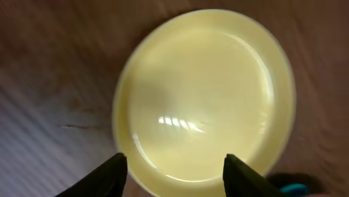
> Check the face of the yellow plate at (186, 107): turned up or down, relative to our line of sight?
down
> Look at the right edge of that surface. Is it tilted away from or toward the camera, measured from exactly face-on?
away from the camera
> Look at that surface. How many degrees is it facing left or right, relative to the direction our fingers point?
right by 16°
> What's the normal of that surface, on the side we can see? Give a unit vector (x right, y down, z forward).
[0.25, 0.16, -0.95]
